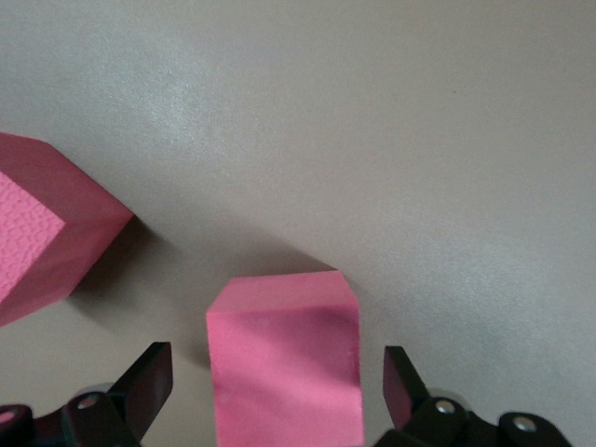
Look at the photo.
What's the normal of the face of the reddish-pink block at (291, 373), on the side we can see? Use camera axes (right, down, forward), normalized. [0.02, 0.08, -1.00]
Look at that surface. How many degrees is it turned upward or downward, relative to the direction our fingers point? 0 deg
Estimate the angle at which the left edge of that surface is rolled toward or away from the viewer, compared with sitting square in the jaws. toward the viewer by 1 deg
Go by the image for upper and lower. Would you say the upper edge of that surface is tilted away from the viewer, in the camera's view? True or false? false
